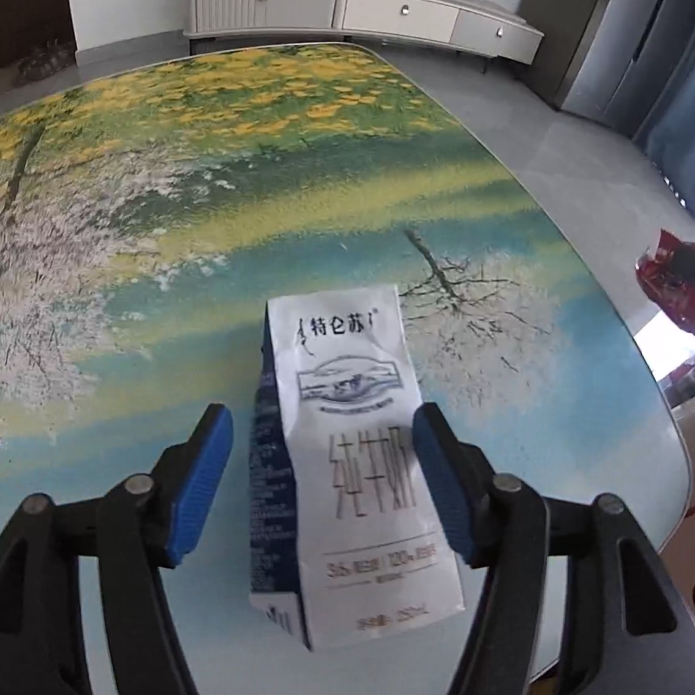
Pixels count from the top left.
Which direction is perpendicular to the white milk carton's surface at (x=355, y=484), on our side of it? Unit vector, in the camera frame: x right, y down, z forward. x=0.06, y=-0.46, z=-0.89
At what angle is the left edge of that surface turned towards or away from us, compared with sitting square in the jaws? away by 1 degree
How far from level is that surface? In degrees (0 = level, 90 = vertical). 6 degrees
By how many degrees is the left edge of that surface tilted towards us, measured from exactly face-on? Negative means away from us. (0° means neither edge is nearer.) 5
